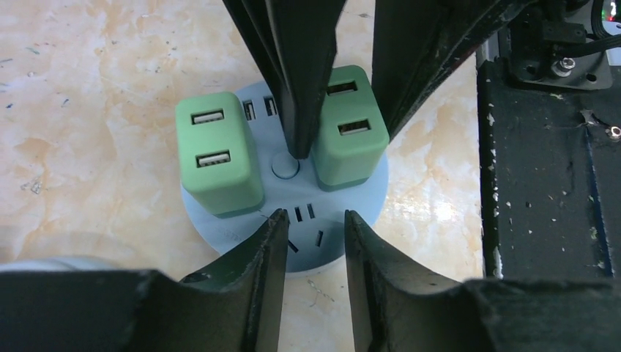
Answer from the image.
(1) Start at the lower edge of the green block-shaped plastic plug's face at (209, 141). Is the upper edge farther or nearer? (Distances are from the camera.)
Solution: farther
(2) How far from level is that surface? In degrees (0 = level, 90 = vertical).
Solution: 1°
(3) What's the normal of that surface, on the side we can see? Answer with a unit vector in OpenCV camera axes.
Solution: x=0.03, y=-0.35, z=-0.94
